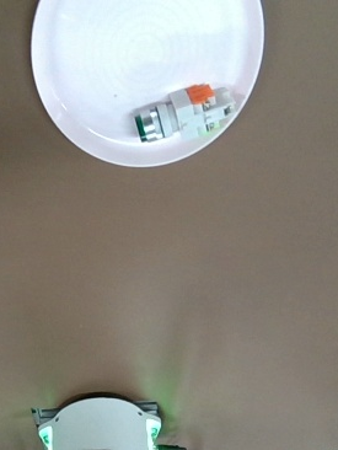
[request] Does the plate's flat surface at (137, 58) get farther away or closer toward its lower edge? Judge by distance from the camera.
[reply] farther away
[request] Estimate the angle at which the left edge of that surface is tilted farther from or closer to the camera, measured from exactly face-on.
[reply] 7 deg closer to the camera
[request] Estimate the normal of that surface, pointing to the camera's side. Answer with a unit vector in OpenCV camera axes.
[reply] x=0.16, y=0.54, z=-0.82
